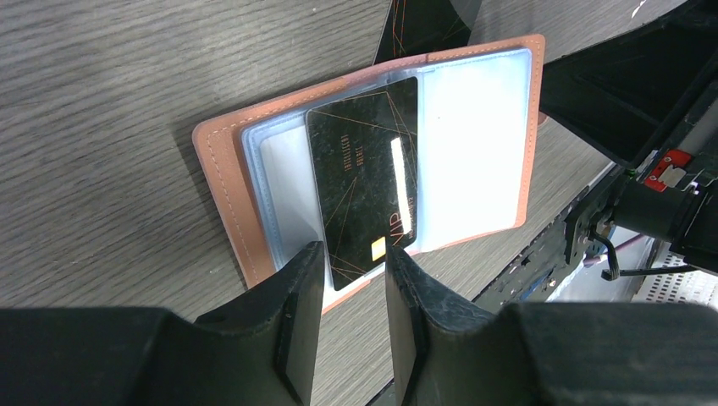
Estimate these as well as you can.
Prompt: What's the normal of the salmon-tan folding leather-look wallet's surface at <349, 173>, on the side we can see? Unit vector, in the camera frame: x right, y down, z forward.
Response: [0.56, 0.36, -0.74]

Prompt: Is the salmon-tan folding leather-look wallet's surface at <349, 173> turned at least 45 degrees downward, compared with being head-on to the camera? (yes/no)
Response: No

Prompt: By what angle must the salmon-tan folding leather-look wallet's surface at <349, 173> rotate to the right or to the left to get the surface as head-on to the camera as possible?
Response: Turn it 35 degrees left

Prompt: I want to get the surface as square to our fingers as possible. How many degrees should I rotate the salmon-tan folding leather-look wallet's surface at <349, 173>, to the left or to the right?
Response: Turn it 36 degrees left

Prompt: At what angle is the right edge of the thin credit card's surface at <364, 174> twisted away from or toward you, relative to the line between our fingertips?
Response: 36 degrees away

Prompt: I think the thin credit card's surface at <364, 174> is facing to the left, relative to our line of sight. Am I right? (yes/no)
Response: No

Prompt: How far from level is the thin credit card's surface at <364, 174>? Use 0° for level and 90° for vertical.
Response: 2 degrees

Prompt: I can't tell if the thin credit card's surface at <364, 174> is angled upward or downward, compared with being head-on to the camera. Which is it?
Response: Down

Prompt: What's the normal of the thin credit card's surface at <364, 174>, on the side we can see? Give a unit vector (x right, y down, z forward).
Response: [0.60, 0.36, -0.72]

